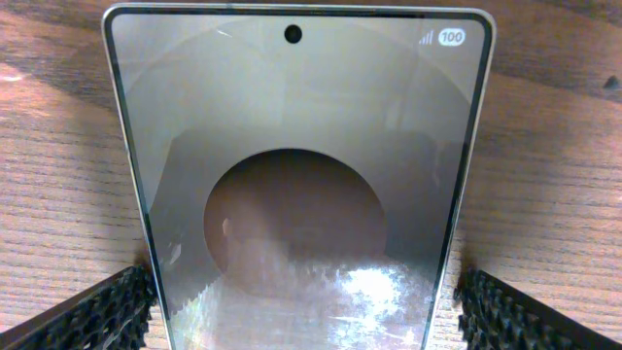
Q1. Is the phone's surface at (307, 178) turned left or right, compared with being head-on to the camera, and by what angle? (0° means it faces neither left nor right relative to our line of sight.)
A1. 2° left.

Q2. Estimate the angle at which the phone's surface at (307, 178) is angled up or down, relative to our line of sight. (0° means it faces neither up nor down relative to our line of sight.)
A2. 22° down.

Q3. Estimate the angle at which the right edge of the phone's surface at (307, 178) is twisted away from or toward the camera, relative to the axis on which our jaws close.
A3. 0°.

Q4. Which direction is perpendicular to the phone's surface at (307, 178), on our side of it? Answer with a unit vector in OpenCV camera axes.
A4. (-0.02, 0.36, -0.93)

